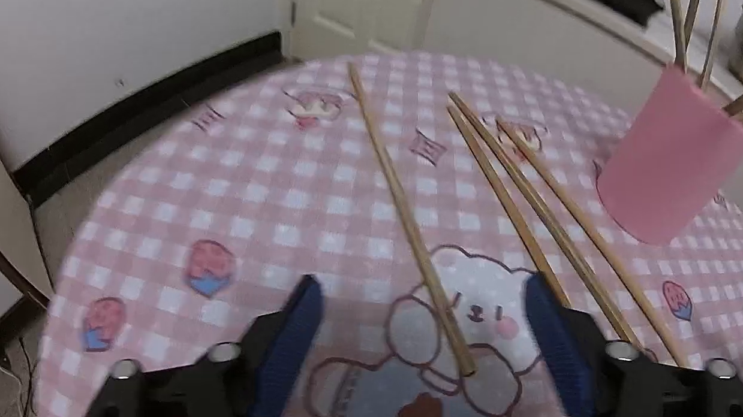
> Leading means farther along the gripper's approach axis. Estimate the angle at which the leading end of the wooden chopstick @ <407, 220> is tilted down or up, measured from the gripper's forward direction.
35 degrees up.
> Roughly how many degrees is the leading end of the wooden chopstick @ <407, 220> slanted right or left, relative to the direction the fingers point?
23 degrees left.
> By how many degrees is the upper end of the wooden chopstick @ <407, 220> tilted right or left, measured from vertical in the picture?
22 degrees left.
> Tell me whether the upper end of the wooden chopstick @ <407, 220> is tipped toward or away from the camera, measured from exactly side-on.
Away.
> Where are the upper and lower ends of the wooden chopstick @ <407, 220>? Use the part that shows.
<347, 63> and <471, 374>
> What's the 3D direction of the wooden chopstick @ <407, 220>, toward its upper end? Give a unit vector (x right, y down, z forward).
(-0.25, -0.76, 0.59)
